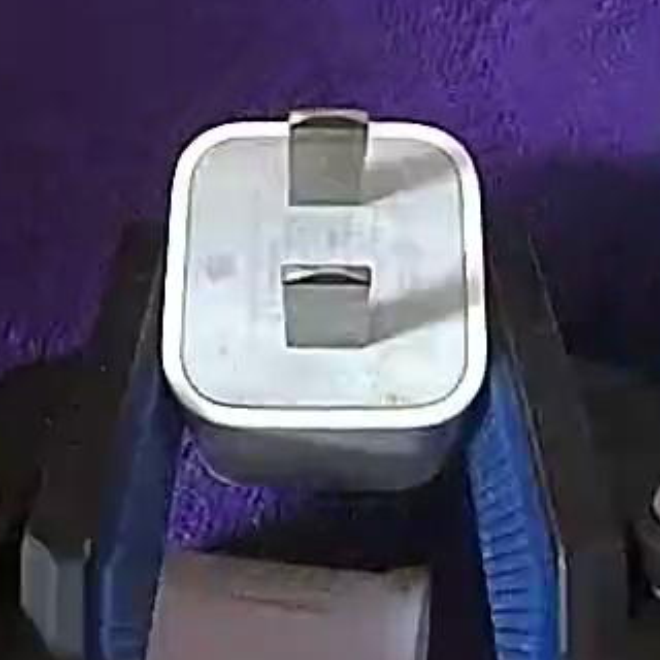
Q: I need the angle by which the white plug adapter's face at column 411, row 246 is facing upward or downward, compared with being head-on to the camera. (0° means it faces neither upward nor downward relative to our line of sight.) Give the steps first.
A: Normal (right, down, forward): x=-0.03, y=-0.29, z=-0.96
Result: 20 degrees up
